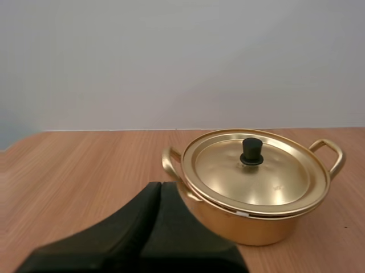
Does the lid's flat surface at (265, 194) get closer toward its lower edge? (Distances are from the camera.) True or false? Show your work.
Normal (right, down, forward): [-0.03, -0.89, -0.46]
Result: true

